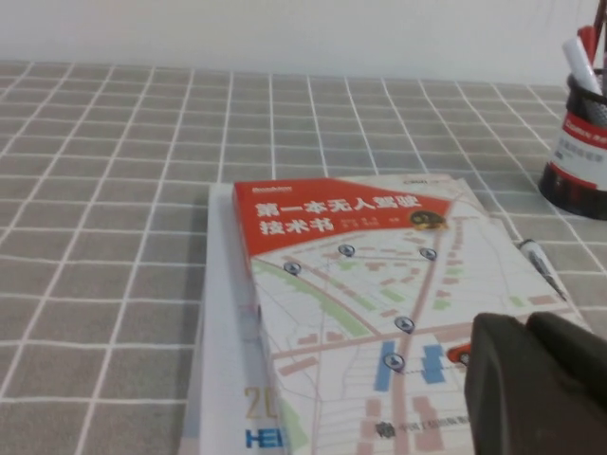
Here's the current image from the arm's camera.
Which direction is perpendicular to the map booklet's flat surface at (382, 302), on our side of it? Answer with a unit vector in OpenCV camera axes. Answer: x=0.04, y=-0.84, z=-0.54
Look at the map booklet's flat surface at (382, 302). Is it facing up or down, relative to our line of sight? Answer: up
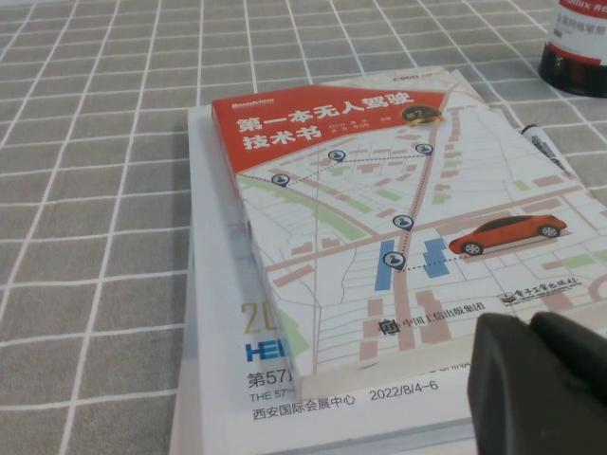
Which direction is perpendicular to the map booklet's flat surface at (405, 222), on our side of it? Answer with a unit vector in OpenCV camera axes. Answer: x=-0.05, y=-0.77, z=-0.64
